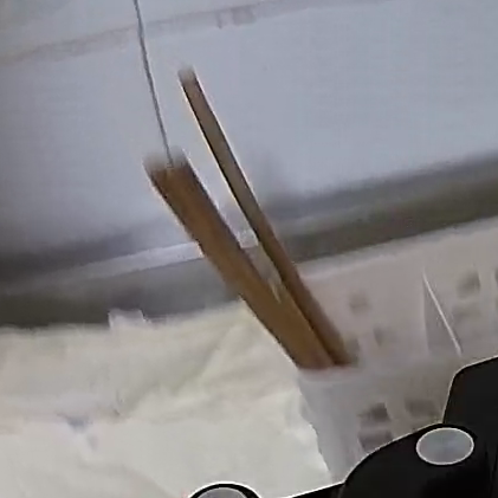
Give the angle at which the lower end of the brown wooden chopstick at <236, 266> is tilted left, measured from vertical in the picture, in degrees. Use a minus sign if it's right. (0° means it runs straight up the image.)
-38
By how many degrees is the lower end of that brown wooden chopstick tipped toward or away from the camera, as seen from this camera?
43 degrees away.
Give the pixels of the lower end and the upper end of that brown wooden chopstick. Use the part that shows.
<324, 370> and <155, 156>
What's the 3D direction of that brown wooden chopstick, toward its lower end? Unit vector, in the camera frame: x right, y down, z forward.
(0.46, 0.60, 0.65)
